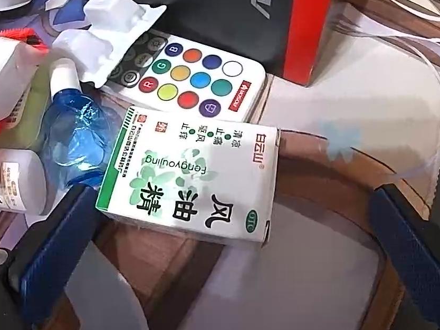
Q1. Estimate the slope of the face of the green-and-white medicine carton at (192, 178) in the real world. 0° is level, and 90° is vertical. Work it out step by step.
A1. Normal (right, down, forward): x=-0.05, y=-0.32, z=-0.95
Up: x=-0.03, y=-0.38, z=-0.93
Result: 4 deg

